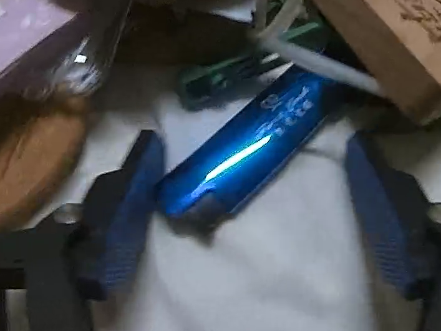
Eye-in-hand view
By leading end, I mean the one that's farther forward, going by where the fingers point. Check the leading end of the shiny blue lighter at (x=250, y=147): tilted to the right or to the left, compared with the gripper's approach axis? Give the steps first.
Ends: upper (x=323, y=68); lower (x=175, y=224)
Axis, lower to upper (right, down, forward): (0.68, -0.71, 0.18)
Fingers: (0.06, -0.55, 0.83)
Result: to the right

